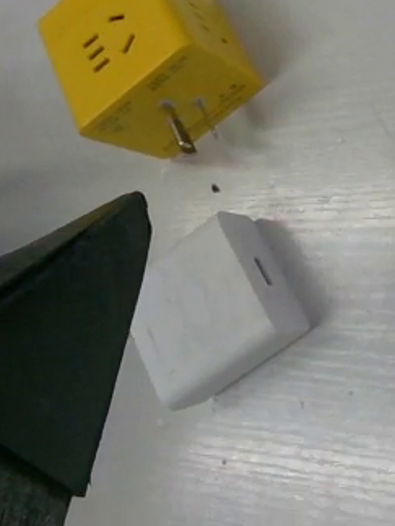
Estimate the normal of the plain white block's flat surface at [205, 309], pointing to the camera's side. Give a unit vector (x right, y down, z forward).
(-0.56, -0.05, -0.82)

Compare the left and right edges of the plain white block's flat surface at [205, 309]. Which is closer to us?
Right

